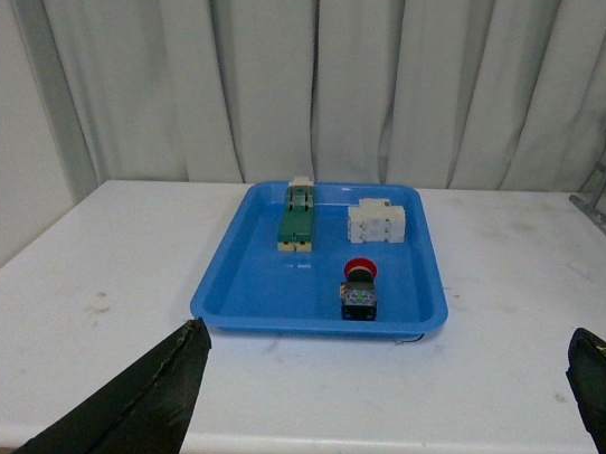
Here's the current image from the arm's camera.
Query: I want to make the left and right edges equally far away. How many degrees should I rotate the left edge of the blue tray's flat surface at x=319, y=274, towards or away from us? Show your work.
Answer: Normal (right, down, forward): (-0.03, -0.86, -0.51)
Result: Turn it towards us by 1 deg
